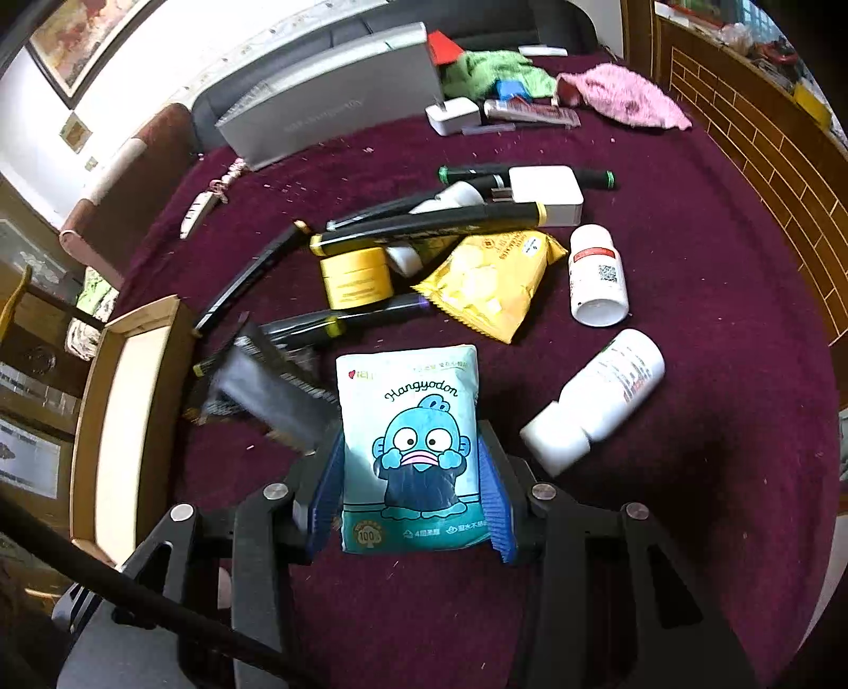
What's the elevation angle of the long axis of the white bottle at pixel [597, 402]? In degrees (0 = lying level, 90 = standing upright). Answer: 3 degrees
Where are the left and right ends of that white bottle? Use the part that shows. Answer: [535, 458] and [653, 341]
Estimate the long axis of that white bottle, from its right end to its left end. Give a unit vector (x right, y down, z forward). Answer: [-0.78, 0.62, -0.02]
